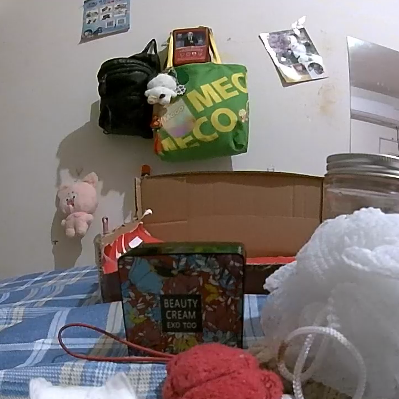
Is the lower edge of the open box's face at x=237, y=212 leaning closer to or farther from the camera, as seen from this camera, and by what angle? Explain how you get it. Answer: Normal (right, down, forward): (0.01, -0.04, -1.00)
Result: 0 deg
